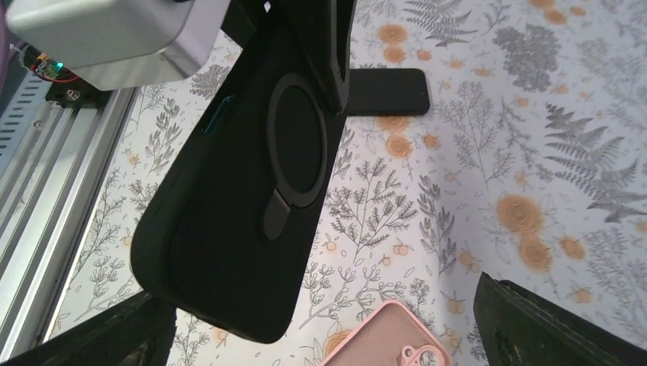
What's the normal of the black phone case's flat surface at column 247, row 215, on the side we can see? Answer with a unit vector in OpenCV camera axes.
(0.91, -0.01, -0.41)

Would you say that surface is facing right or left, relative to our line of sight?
right

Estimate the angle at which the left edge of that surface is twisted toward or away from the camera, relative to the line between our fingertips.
68 degrees toward

